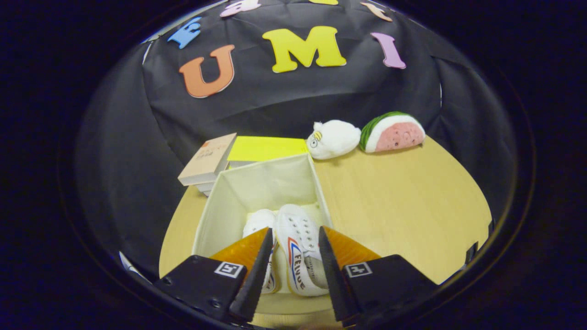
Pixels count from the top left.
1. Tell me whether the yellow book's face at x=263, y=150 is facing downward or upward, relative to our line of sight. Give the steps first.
Normal (right, down, forward): [0.18, -0.76, -0.62]
Result: upward
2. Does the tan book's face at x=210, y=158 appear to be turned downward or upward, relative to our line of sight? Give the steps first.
Normal (right, down, forward): [-0.16, -0.75, -0.64]
Result: upward
